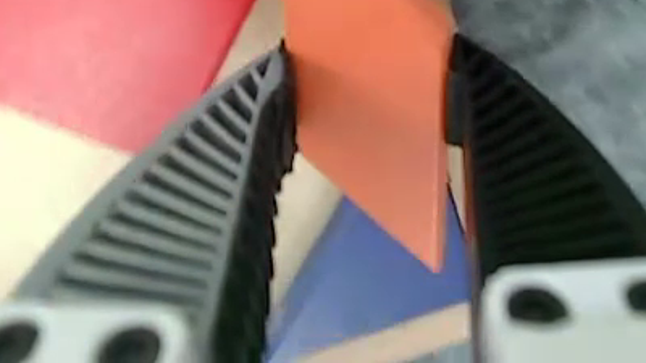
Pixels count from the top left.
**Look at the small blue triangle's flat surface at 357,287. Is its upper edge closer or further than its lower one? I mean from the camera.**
closer

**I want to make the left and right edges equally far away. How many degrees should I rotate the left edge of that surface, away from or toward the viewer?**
turn it away from the viewer by 3 degrees

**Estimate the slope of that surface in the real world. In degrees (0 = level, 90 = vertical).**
3 degrees

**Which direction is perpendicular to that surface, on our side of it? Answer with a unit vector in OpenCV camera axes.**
x=-0.01, y=0.53, z=-0.85

